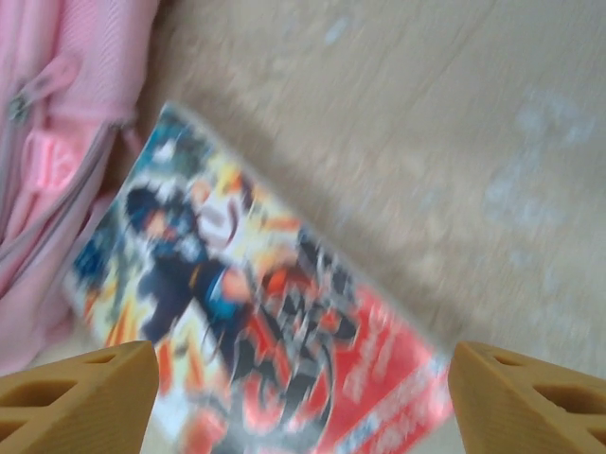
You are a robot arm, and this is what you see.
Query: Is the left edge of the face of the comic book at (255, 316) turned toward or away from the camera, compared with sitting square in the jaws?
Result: Away from the camera
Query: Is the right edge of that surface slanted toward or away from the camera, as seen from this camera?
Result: Toward the camera
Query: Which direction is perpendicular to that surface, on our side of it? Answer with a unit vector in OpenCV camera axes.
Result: [-0.38, 0.00, -0.93]
